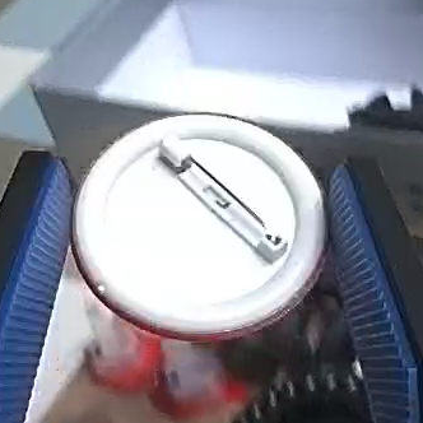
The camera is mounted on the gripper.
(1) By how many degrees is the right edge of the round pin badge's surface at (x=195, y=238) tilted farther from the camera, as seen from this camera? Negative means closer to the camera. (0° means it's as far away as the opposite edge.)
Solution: 1
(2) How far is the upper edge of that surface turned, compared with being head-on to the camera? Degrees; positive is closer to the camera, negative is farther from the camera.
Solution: -23
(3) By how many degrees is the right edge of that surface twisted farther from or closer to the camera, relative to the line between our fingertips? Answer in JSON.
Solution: {"direction": "farther", "degrees": 1}
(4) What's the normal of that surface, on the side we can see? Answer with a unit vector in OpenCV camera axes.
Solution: x=0.03, y=-0.43, z=-0.90
